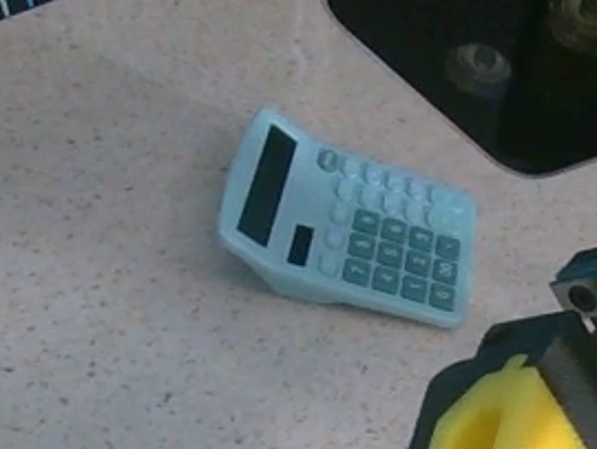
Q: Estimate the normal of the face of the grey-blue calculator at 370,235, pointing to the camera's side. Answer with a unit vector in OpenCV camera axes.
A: [0.17, -0.69, -0.70]
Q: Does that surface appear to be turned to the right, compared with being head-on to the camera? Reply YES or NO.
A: YES
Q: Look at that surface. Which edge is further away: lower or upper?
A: The upper edge
